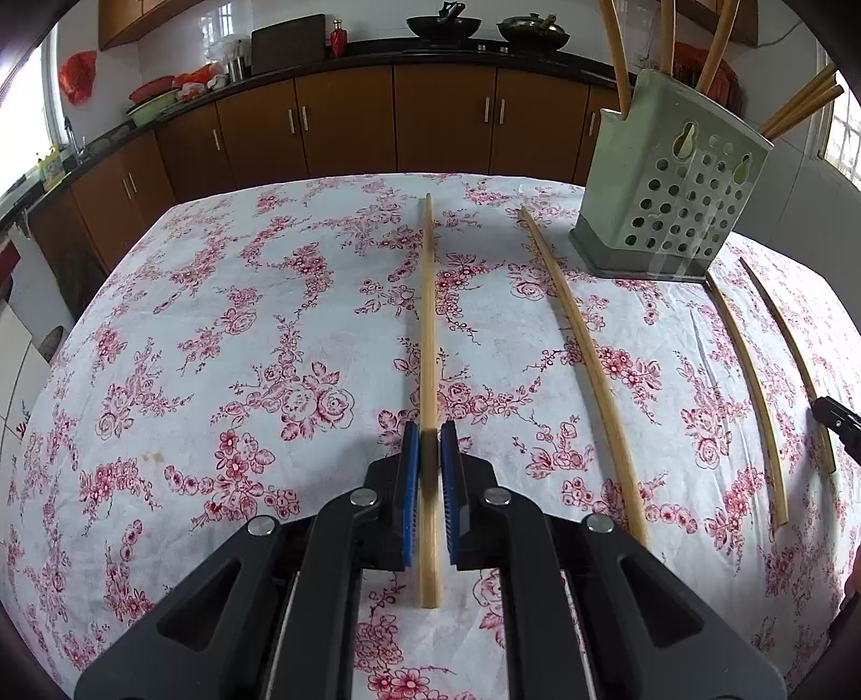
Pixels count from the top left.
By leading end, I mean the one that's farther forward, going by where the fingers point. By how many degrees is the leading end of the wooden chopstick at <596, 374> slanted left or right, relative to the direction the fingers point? 2 degrees left
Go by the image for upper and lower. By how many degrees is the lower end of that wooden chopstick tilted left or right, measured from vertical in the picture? 19 degrees right
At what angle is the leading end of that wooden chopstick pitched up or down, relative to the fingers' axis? 36 degrees up
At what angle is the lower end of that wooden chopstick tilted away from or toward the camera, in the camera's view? 39 degrees toward the camera
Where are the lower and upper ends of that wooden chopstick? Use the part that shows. <640, 550> and <522, 207>
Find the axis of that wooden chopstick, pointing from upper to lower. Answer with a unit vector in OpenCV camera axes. x=0.03, y=0.78, z=-0.62
